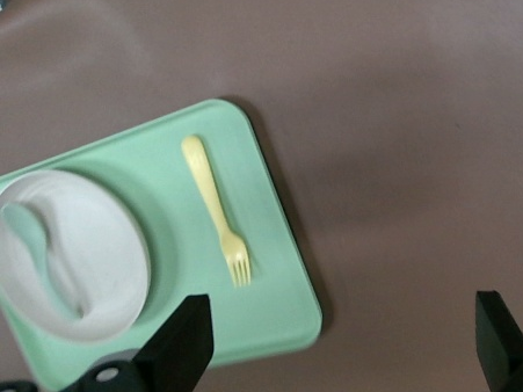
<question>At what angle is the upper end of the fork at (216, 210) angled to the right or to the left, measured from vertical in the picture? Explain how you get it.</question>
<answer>Ends: upper (186, 136); lower (247, 284)
Result: to the left by 22 degrees</answer>
